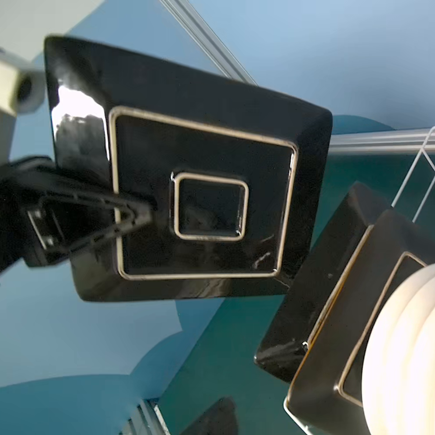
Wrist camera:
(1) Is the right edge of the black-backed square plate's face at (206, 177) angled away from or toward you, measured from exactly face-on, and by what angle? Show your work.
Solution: Normal (right, down, forward): x=-0.01, y=0.31, z=-0.95
Result: 2 degrees toward
